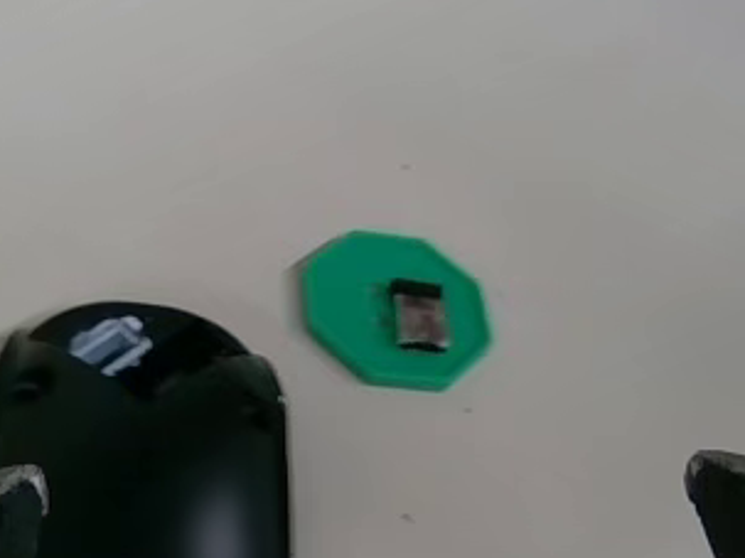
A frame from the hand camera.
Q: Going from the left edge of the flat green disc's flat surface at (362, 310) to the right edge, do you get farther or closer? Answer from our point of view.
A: Farther
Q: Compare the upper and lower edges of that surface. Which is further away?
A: Upper
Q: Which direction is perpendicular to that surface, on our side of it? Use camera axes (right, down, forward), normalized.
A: x=0.30, y=-0.65, z=-0.70
